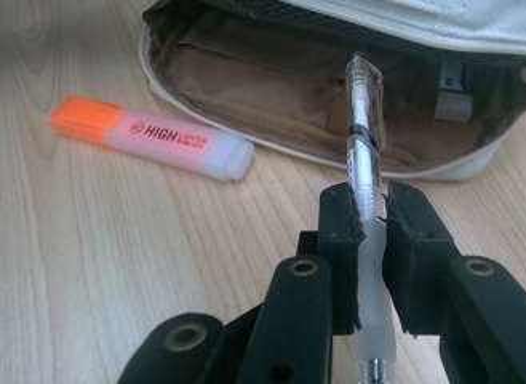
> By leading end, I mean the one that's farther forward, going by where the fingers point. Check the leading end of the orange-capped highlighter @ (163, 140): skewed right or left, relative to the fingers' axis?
Left
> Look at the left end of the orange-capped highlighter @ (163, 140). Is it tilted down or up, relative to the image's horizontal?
Up
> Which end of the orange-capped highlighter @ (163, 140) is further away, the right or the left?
The left end
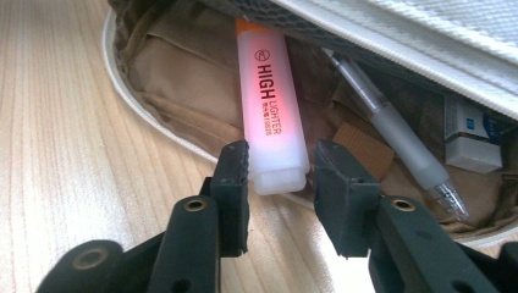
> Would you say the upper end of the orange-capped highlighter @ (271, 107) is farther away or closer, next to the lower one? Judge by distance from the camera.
Farther away
